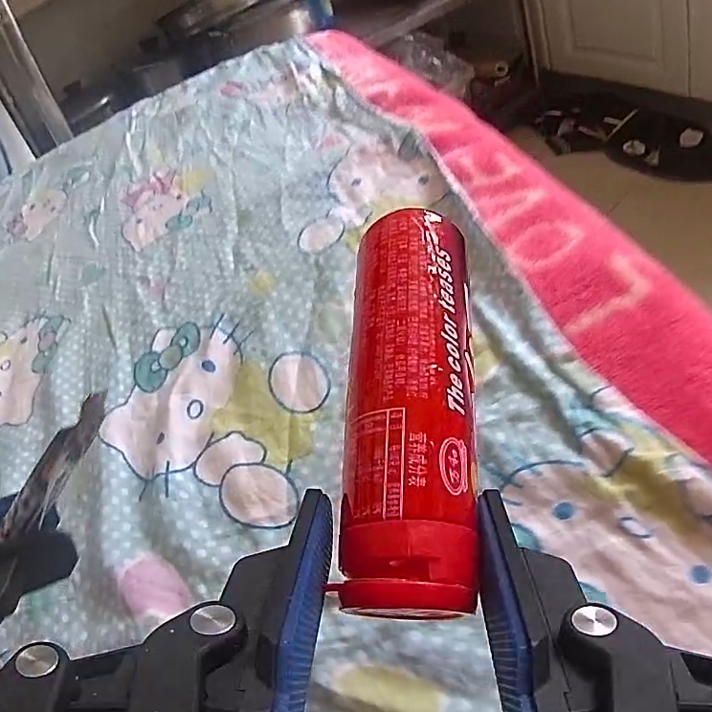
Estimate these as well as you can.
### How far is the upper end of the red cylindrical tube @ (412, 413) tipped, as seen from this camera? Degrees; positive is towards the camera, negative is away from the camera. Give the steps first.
Ends: upper (410, 207); lower (412, 619)
Axis, lower to upper (right, down, forward): (0.04, -0.88, 0.48)
Result: -26

